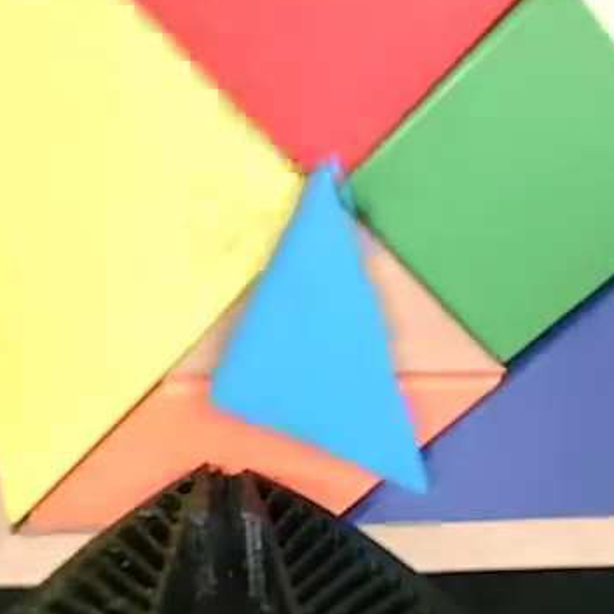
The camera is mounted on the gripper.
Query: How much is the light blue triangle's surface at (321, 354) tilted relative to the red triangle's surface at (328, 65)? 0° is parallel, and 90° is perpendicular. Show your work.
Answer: Normal (right, down, forward): x=0.02, y=0.40, z=-0.92
Other normal: x=0.05, y=0.37, z=-0.93
Result: 2°
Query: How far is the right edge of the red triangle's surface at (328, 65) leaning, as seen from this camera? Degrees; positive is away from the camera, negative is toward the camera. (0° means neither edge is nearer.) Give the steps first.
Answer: Normal (right, down, forward): x=0.05, y=0.37, z=-0.93
Result: 4
